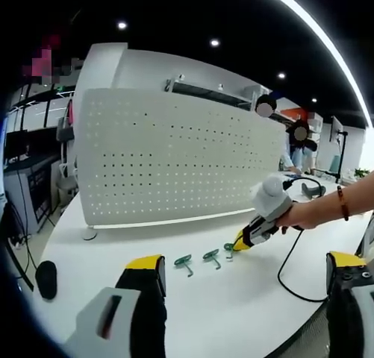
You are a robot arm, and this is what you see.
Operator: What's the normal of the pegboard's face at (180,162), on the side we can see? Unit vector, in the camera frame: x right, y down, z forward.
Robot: x=0.31, y=0.27, z=-0.91
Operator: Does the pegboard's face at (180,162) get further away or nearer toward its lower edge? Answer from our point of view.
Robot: further away
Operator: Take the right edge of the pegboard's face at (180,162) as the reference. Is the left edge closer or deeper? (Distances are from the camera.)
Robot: closer
